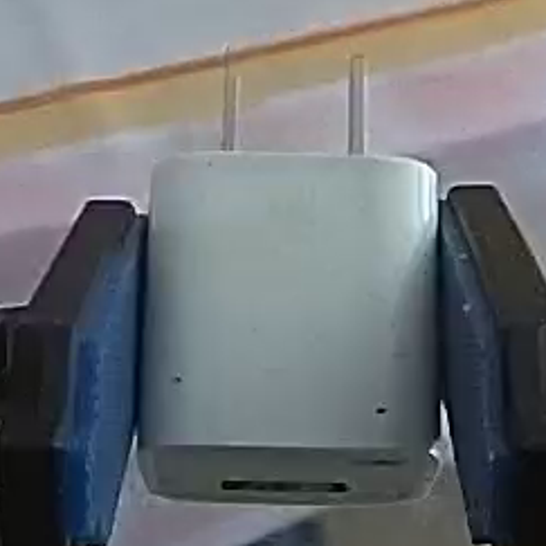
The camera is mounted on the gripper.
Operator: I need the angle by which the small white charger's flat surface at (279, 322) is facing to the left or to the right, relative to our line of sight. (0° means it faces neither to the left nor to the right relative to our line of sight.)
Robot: 0°
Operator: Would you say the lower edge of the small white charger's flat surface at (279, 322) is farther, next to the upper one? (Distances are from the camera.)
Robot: nope
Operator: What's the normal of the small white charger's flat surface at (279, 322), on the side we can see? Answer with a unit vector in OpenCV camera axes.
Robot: x=0.00, y=-0.40, z=-0.92
